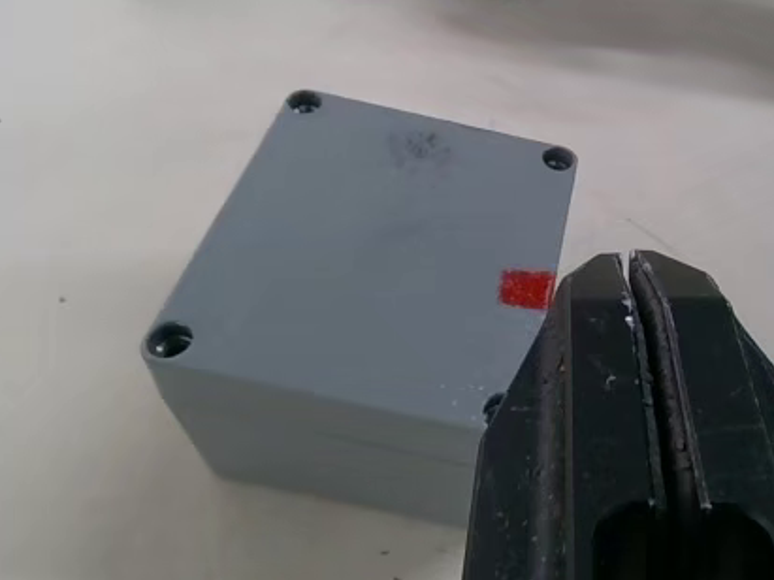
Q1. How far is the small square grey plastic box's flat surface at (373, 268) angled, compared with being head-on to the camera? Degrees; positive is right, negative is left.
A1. -2

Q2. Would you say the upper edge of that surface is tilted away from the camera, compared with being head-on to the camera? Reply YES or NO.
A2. YES

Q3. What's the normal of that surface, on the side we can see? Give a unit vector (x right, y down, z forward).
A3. [-0.02, -0.57, -0.82]

